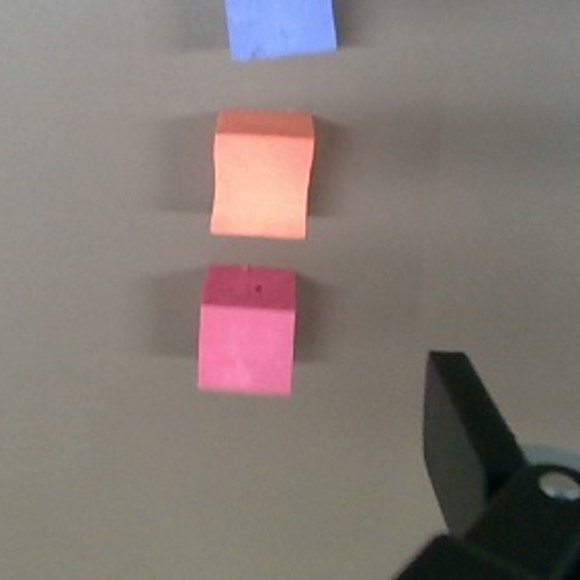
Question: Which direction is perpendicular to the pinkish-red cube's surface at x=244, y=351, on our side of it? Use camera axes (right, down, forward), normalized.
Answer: (0.00, 0.43, -0.90)

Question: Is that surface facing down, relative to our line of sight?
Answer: Yes.

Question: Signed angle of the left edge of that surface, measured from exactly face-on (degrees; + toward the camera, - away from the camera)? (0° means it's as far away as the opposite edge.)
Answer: -4

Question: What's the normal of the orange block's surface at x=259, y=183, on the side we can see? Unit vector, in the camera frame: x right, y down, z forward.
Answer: (0.03, 0.43, -0.90)

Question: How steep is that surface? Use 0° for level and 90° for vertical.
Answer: 1°.

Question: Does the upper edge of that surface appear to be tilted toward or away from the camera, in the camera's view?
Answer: Toward.

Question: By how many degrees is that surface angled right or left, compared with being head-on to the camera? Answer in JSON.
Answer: {"direction": "none", "degrees": 0}

